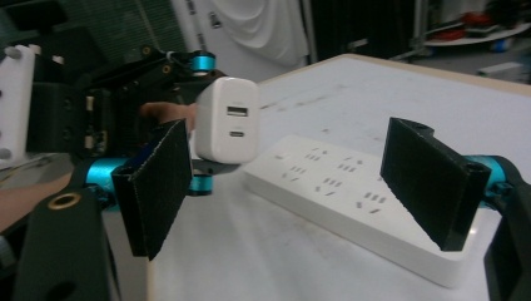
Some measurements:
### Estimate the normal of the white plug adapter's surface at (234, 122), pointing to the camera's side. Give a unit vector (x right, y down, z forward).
[0.35, -0.01, -0.94]

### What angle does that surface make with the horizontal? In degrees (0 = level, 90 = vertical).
66 degrees.

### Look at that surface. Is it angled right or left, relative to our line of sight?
Right.

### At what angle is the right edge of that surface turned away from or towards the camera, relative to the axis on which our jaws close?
20 degrees away from the camera.

